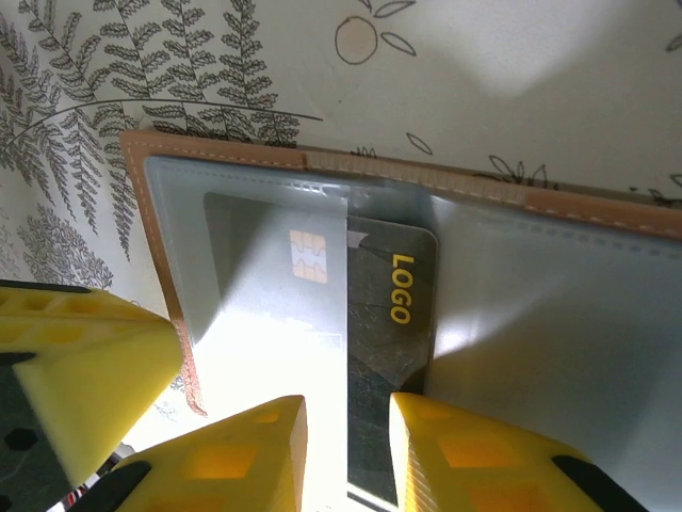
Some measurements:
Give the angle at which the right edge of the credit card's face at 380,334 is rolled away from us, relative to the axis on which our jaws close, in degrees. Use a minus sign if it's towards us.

-29

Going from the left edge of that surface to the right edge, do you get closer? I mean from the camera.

Yes.

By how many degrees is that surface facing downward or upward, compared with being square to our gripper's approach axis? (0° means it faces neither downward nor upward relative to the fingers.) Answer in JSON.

{"direction": "down", "degrees": 3}

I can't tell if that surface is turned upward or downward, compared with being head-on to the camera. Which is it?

Down.

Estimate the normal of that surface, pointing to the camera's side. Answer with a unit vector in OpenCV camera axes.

[-0.48, 0.42, -0.77]

